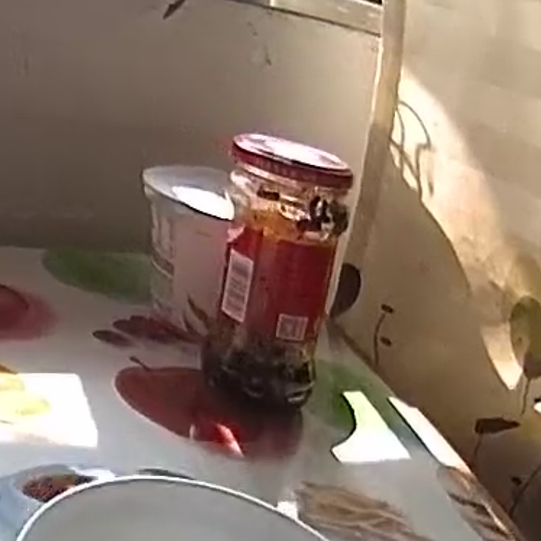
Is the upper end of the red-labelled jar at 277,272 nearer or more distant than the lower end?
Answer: nearer
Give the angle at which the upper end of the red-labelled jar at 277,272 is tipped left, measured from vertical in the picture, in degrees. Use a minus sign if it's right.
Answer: -10
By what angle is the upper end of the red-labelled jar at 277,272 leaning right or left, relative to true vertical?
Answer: 1 degree left
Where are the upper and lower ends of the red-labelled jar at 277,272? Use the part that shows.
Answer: 295,142 and 251,402
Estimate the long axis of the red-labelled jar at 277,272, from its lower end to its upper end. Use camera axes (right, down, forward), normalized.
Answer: x=0.21, y=-0.94, z=-0.27
